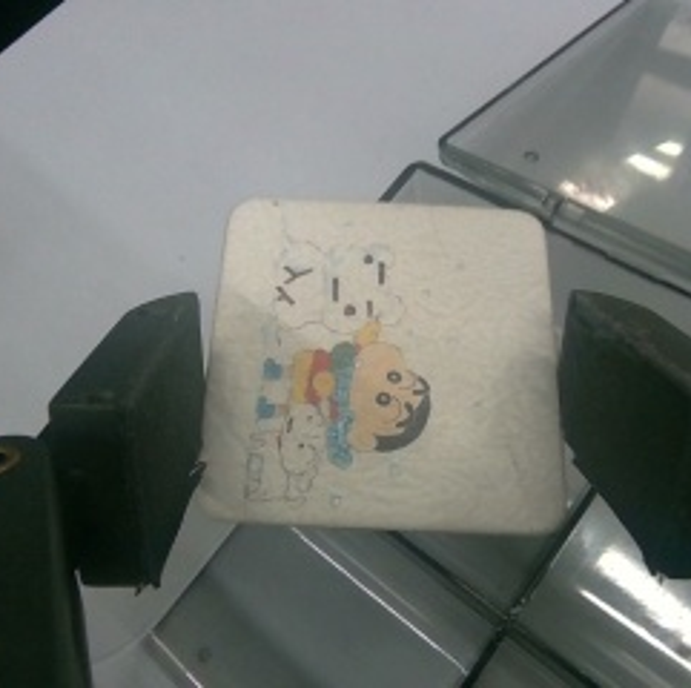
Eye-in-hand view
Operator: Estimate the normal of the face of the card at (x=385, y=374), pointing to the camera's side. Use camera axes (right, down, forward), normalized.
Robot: (0.03, -0.31, -0.95)
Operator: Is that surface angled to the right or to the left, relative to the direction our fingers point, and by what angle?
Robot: 1 degree to the right
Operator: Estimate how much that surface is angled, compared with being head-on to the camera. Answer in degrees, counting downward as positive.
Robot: -15
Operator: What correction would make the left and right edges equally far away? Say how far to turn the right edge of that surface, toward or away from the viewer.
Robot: Turn it 5 degrees toward the viewer
